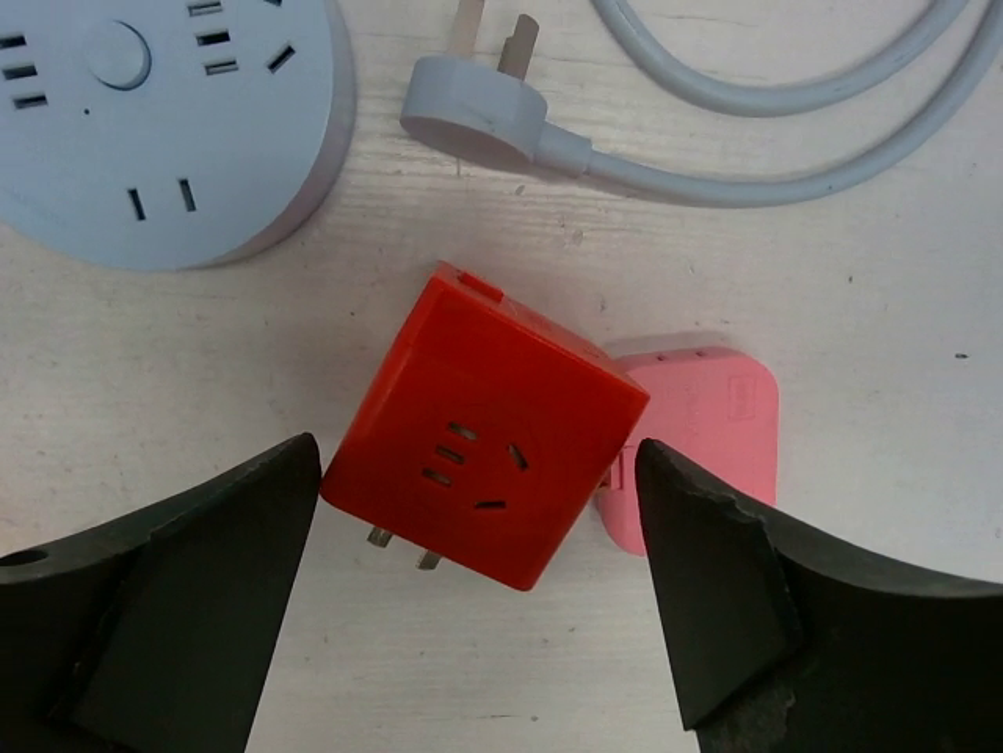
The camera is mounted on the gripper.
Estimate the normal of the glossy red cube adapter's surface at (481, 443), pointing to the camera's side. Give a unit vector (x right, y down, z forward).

(0.08, 0.23, -0.97)

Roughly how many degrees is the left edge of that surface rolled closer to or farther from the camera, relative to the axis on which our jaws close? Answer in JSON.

{"direction": "closer", "degrees": 5}

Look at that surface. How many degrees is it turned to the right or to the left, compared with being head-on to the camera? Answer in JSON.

{"direction": "right", "degrees": 3}

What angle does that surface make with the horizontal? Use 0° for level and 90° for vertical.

1 deg

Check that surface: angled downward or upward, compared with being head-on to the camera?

down

